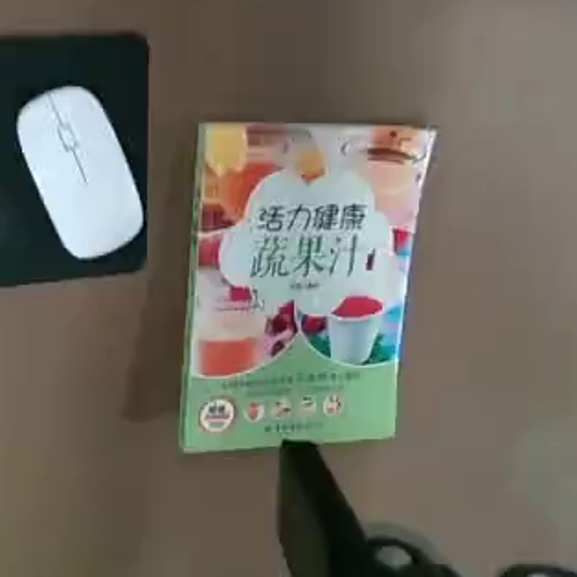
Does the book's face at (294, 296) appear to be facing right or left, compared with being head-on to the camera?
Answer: Right
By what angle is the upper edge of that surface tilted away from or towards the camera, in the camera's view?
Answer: 21 deg towards
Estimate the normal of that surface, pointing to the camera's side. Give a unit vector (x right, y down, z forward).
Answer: (0.44, 0.31, -0.84)
